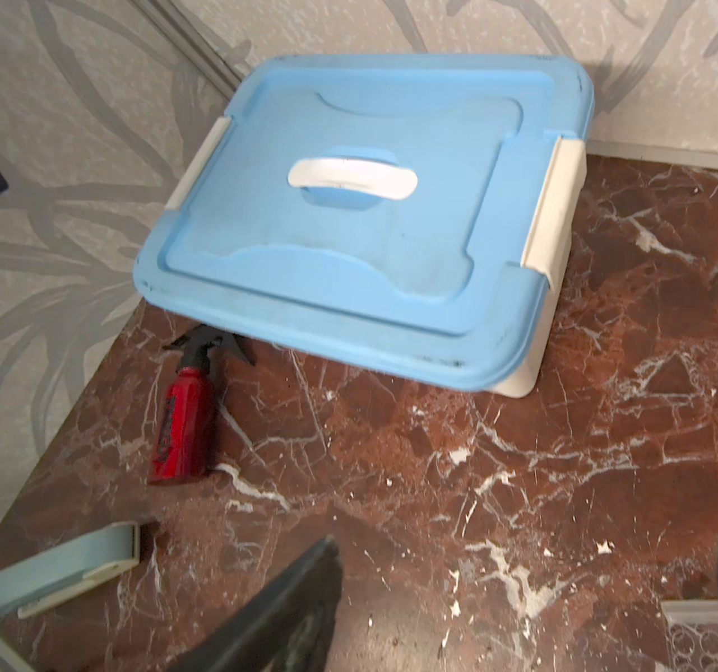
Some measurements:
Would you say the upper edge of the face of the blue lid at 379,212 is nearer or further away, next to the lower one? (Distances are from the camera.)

Further away

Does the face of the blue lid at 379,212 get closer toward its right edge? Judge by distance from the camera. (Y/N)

Y

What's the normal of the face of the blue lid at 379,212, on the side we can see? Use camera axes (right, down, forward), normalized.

(-0.55, -0.35, -0.76)

